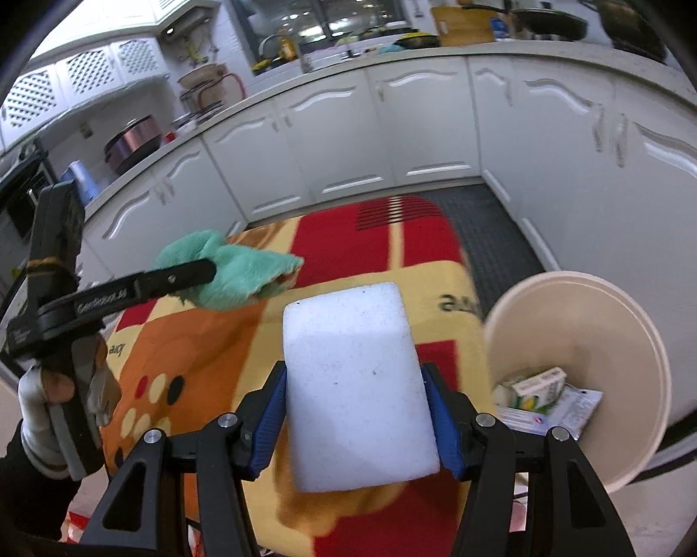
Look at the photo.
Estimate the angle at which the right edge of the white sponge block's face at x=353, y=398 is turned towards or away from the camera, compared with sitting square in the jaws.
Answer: towards the camera by 10 degrees
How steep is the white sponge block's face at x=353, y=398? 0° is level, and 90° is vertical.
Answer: 11 degrees
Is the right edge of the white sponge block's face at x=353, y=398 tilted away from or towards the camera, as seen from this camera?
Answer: towards the camera
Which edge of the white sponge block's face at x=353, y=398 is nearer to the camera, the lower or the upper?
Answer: the lower edge
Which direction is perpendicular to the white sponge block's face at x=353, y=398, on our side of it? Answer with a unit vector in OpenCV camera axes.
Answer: [-0.18, -0.60, -0.78]
